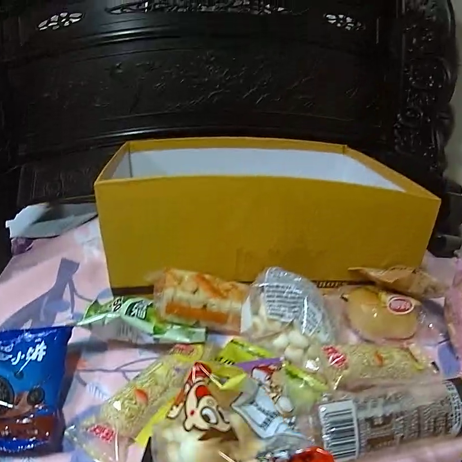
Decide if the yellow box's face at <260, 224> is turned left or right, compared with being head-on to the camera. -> right
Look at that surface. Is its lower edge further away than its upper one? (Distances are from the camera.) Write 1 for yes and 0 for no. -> 1
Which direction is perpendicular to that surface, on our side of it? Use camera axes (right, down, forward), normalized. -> x=0.14, y=0.41, z=-0.90
